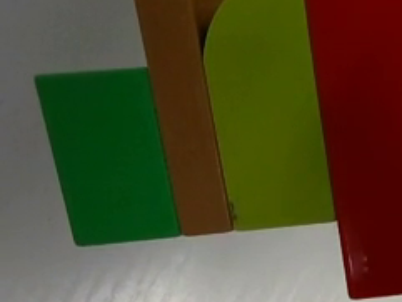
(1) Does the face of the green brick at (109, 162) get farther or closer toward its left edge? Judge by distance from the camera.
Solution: farther
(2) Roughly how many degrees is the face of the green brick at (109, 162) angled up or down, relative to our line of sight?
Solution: down by 13 degrees
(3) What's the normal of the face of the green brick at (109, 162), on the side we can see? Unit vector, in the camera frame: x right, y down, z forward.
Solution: (-0.39, 0.18, -0.90)
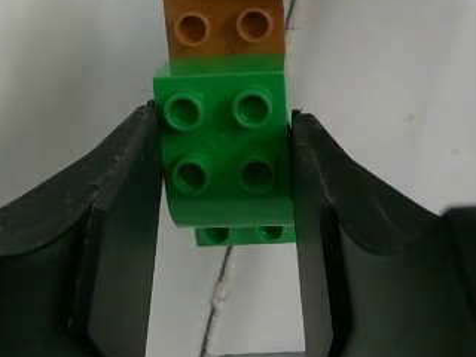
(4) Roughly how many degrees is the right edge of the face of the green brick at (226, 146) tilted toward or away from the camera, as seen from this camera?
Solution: toward by 6 degrees
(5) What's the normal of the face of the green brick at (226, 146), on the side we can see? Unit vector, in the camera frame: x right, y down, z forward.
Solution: (-0.07, 0.37, -0.93)
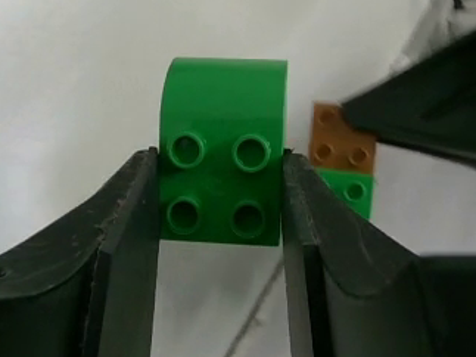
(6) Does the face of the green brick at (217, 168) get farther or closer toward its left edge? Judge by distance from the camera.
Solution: farther
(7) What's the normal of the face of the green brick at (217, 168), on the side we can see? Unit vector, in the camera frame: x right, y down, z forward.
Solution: (-0.12, 0.10, -0.99)
